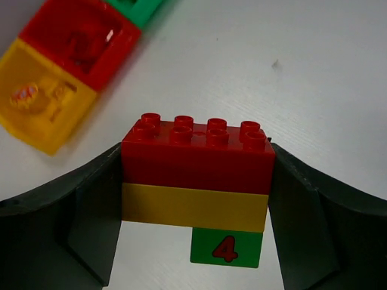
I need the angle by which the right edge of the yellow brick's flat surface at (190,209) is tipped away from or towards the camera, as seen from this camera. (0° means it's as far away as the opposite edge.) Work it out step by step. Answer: Normal (right, down, forward): (-0.10, 0.33, -0.94)
Result: towards by 7 degrees
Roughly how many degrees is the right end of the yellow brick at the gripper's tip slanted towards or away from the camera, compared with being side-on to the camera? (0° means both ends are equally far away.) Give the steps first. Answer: Ends: right (267,214); left (119,203)
Axis, left to right (right, down, forward): (0.99, 0.05, -0.09)
Result: towards by 5 degrees
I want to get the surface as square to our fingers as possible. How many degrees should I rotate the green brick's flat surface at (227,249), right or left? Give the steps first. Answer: Normal (right, down, forward): (-0.09, 0.34, -0.94)
Fingers: (0.01, -0.83, 0.56)
Result: turn it right by 5 degrees
